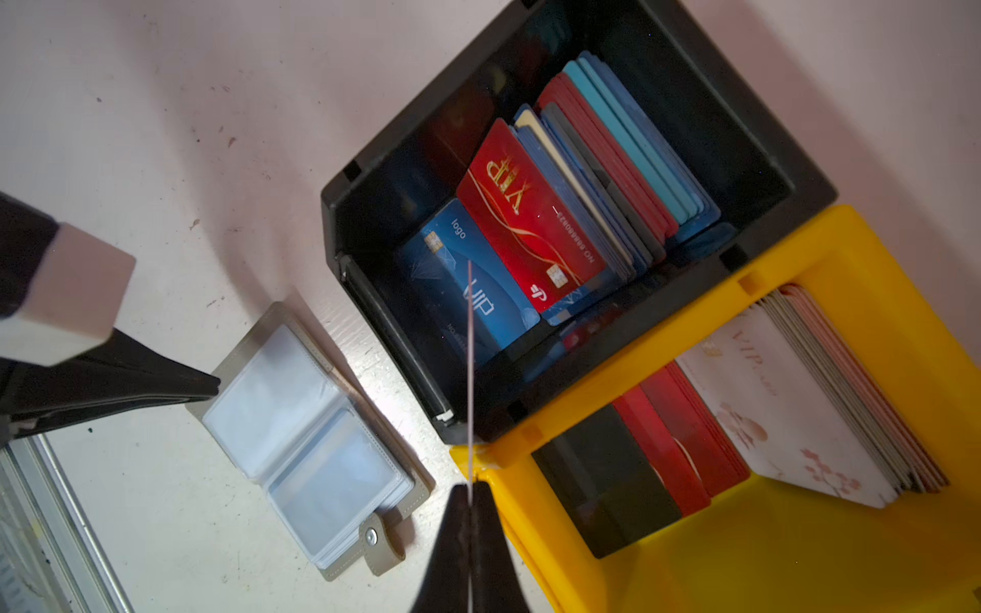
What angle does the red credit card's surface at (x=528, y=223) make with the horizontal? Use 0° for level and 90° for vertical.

39 deg.

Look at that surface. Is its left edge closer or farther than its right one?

Farther.

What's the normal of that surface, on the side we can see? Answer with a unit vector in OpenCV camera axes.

x=-0.63, y=0.40, z=-0.67

